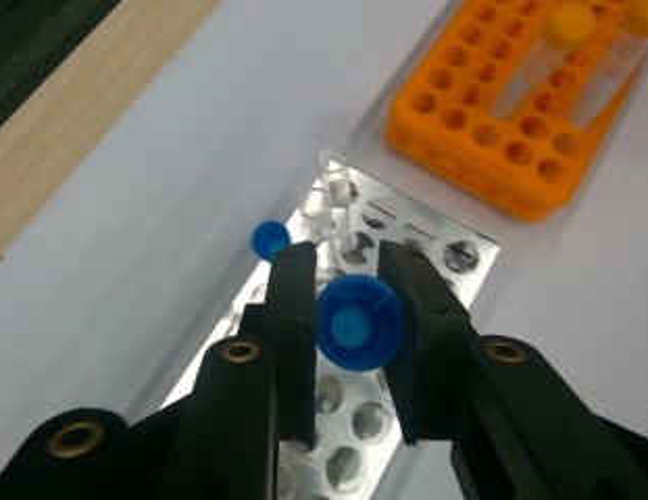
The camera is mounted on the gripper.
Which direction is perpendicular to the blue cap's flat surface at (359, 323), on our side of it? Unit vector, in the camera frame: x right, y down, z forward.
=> [-0.07, -0.04, -1.00]
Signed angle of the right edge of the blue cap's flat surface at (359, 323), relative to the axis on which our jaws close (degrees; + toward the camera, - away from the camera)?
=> 6
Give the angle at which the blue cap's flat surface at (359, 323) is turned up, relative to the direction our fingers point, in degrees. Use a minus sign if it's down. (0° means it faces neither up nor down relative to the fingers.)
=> 21
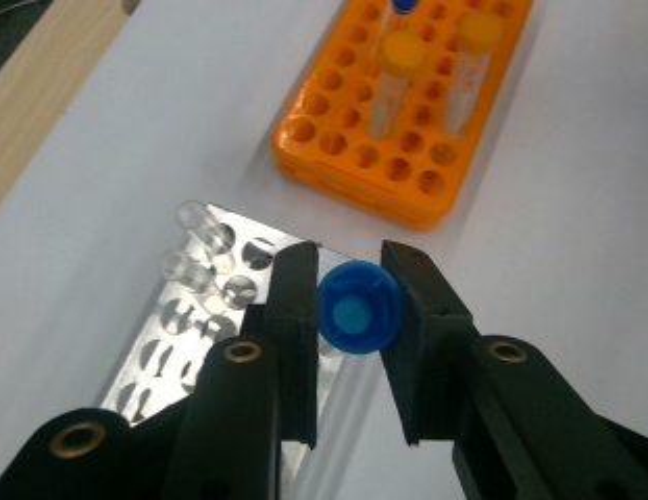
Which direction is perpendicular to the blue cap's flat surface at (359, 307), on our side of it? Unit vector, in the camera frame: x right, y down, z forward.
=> [-0.06, 0.12, -0.99]
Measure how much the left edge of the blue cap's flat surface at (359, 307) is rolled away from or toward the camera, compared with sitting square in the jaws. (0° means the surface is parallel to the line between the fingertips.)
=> away from the camera by 5°
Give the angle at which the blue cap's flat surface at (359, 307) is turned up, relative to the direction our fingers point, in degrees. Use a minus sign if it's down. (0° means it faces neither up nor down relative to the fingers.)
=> 12
